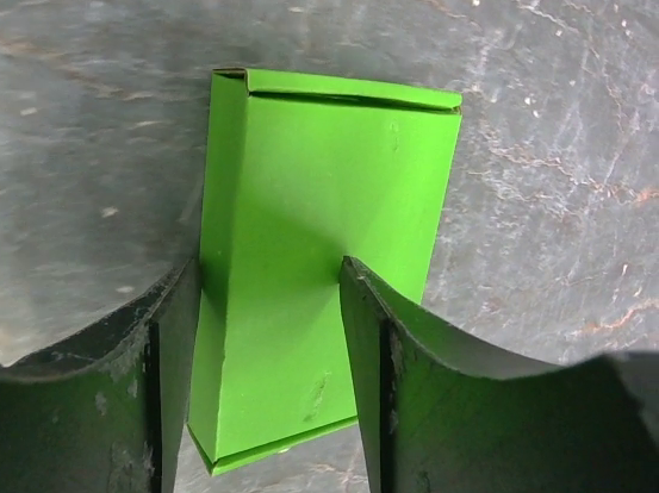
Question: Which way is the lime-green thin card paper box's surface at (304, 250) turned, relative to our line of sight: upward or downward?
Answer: Down.

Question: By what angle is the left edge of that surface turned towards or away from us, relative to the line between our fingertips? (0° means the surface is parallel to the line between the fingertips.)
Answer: Towards by 30 degrees.

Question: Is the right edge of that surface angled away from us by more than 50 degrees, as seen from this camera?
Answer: No.

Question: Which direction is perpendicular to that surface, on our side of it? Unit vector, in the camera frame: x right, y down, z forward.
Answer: [0.60, 0.36, -0.72]

